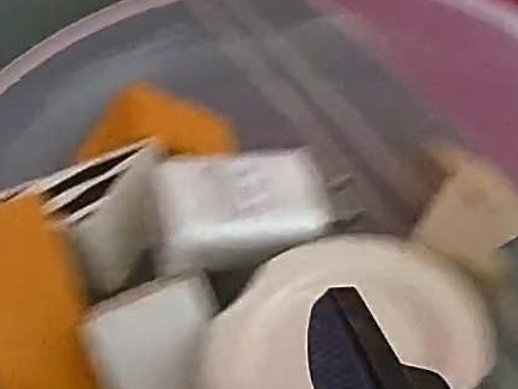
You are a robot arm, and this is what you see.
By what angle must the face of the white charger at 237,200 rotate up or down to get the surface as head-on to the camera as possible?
turn it 36° down
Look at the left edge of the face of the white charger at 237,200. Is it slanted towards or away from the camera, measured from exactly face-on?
towards
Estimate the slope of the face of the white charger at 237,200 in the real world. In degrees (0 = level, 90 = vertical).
19°
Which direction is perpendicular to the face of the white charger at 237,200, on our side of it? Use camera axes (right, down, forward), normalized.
x=0.19, y=-0.59, z=-0.78
